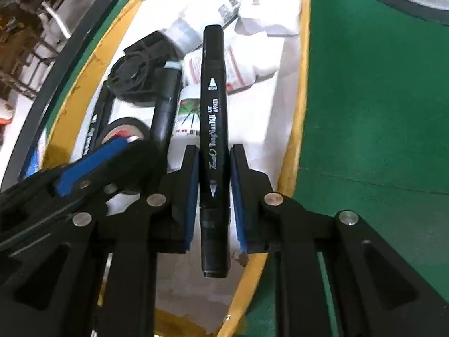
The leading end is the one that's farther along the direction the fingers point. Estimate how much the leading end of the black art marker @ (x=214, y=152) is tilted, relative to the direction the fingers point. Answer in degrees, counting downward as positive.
-44
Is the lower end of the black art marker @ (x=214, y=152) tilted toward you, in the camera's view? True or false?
true
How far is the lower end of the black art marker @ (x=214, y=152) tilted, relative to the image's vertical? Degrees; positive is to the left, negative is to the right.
-1
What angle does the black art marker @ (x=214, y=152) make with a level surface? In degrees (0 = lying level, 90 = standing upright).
0 deg
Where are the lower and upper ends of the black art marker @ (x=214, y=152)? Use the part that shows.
(x=216, y=277) and (x=213, y=24)
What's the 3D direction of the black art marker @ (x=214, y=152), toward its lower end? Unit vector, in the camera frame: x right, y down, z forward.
x=0.02, y=0.98, z=-0.20
